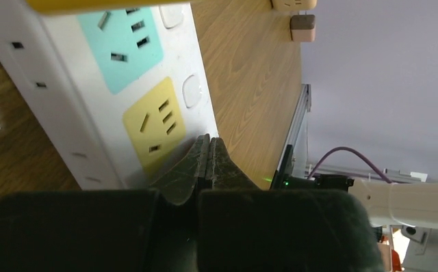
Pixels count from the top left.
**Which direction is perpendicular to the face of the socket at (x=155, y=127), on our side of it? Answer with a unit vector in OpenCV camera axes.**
[0.89, 0.13, -0.43]

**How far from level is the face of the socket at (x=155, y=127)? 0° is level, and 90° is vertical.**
1 degree

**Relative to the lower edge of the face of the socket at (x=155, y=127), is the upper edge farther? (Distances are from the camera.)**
no

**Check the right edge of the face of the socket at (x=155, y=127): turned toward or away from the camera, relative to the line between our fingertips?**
away from the camera

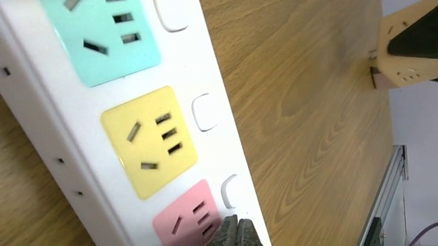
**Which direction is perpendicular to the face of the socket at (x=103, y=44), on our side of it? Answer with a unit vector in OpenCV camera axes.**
[0.73, -0.08, -0.68]

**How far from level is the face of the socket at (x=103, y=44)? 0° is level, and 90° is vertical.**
1 degree

